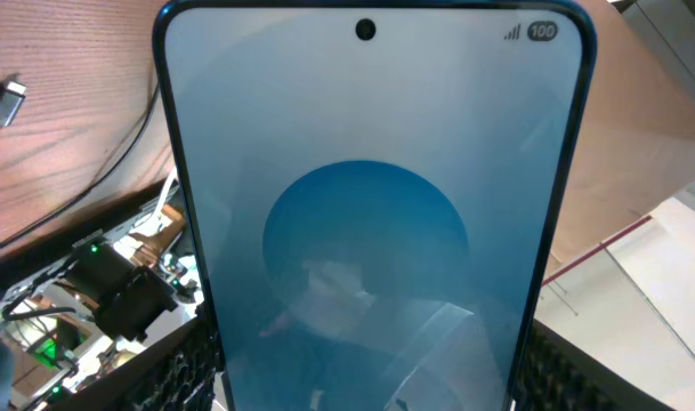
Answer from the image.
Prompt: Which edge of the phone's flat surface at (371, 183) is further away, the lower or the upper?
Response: Lower

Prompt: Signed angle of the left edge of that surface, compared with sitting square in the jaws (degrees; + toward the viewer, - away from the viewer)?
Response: -3

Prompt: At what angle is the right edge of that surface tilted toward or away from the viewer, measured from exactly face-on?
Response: Toward by 2°

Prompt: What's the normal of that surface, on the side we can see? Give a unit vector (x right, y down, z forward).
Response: [-0.10, 0.36, -0.93]

